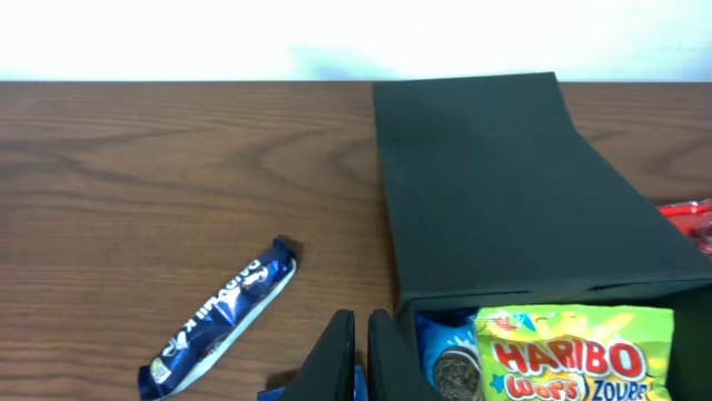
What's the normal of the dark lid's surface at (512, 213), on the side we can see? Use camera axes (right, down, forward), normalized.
(-0.04, -0.77, -0.64)
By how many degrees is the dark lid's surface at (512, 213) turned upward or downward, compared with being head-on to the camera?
up by 50 degrees
